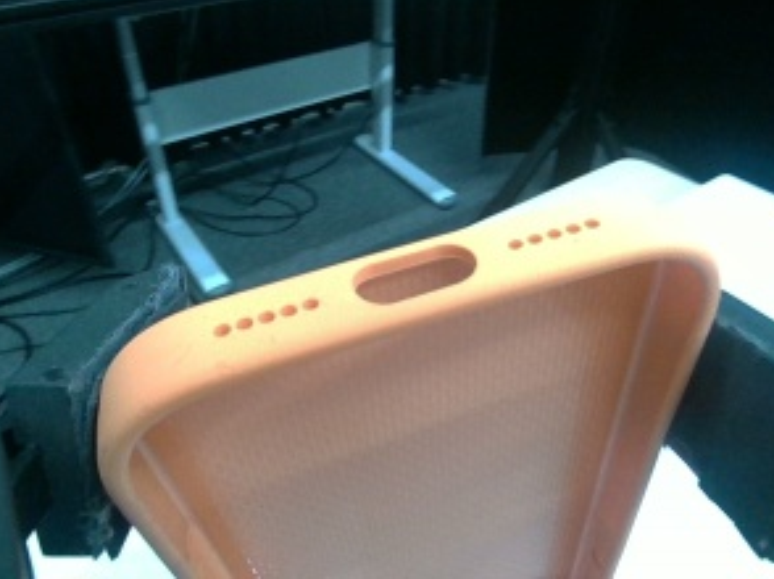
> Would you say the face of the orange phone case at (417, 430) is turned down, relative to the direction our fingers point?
Yes.
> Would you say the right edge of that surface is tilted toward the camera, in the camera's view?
No.
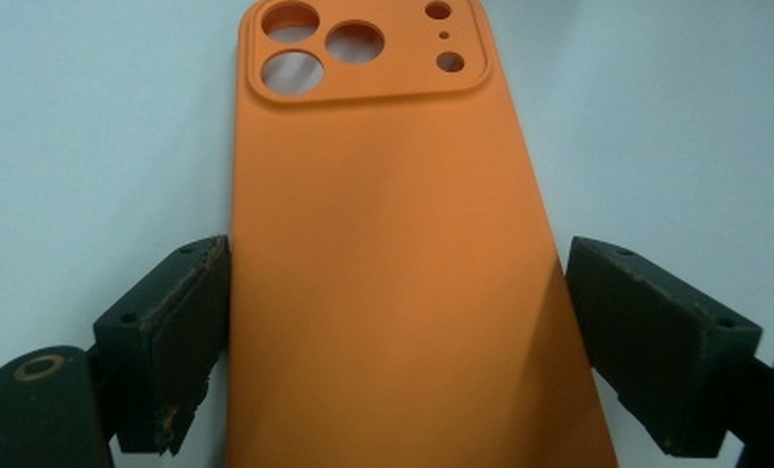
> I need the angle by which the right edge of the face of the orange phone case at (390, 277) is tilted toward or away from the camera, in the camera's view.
4 degrees away from the camera.
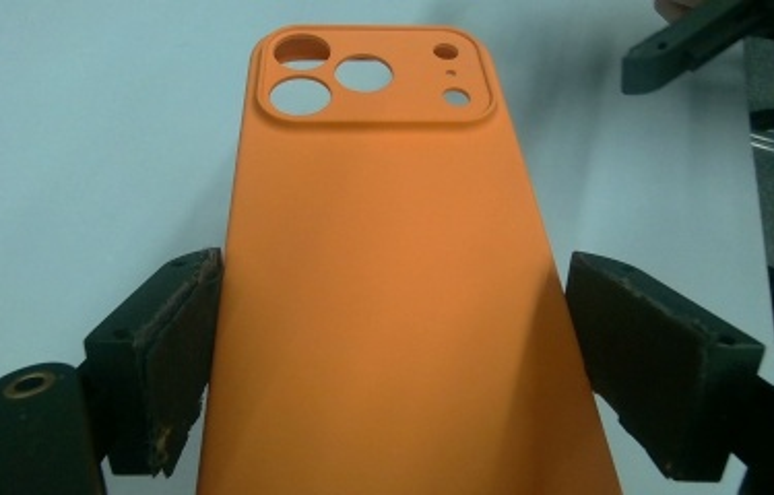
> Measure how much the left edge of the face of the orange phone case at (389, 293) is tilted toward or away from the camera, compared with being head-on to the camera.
7 degrees toward the camera.
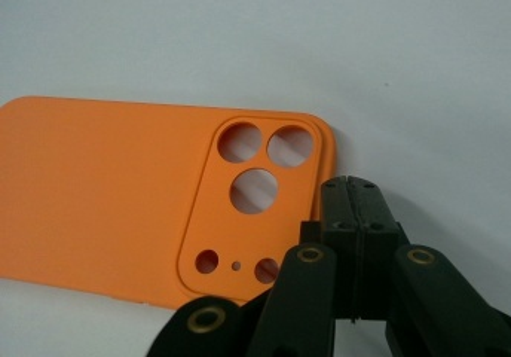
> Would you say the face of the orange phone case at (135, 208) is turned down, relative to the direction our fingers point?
No.
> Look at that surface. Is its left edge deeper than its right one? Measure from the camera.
Yes.
